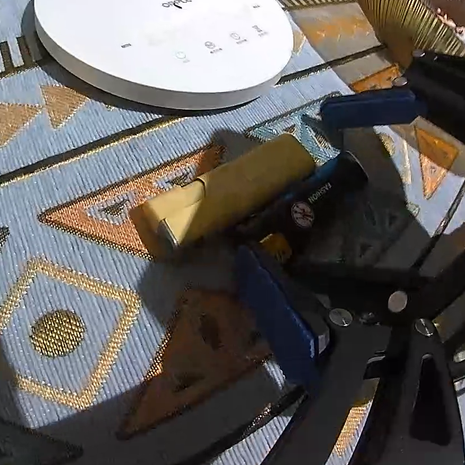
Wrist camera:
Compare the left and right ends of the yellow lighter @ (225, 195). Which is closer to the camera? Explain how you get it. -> Ends: left (140, 240); right (306, 144)
Axis, right to left (right, down, forward): [-0.76, 0.46, -0.47]
Result: Left
